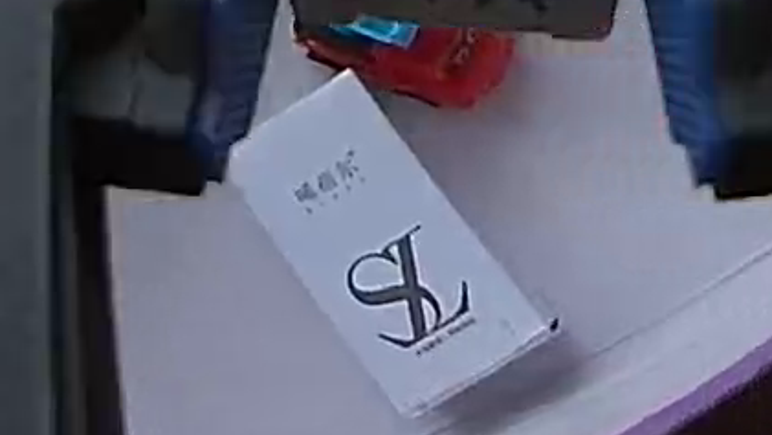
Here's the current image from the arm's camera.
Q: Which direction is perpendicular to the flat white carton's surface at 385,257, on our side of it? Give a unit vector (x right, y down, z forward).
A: [-0.21, 0.00, -0.98]
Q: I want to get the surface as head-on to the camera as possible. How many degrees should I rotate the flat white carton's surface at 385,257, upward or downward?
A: Turn it upward by 2 deg
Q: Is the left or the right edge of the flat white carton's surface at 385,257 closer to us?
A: The right edge
